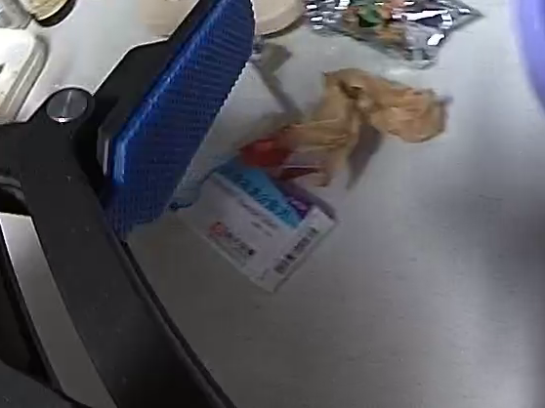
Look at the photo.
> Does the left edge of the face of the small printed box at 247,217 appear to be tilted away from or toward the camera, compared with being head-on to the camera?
Away from the camera.
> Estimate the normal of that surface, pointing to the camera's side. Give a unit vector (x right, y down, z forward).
[-0.45, -0.40, -0.80]
